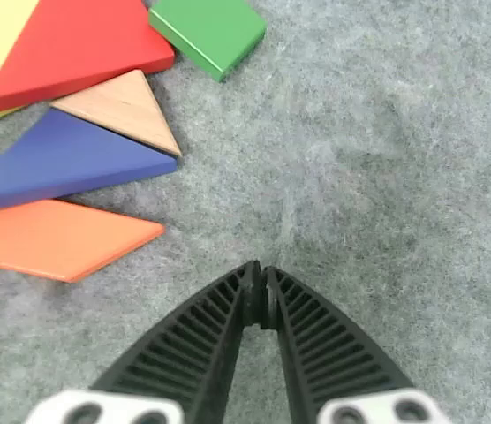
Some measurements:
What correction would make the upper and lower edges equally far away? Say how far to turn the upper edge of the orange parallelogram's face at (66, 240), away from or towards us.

turn it towards us by 23°

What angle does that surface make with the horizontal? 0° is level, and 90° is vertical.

15°

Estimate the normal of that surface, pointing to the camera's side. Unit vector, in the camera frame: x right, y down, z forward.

(0.18, -0.44, -0.88)

